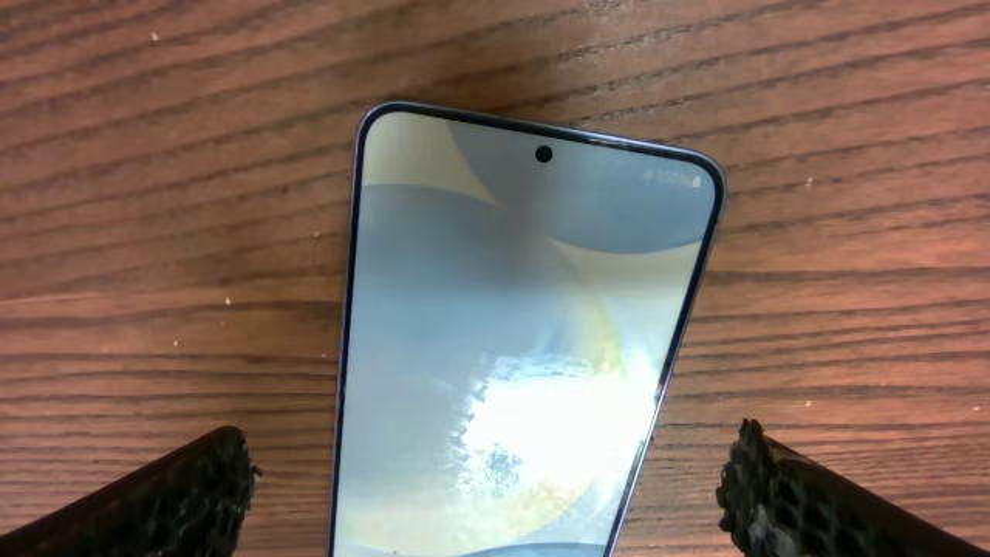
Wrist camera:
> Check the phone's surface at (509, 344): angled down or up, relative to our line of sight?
Down.
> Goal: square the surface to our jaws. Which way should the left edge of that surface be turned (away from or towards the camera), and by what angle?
Turn it 2 deg towards the camera.
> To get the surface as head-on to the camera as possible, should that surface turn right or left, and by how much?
Turn it 1 deg right.
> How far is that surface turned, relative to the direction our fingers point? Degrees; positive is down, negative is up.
-8
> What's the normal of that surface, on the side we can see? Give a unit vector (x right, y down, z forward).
[-0.04, 0.32, -0.95]
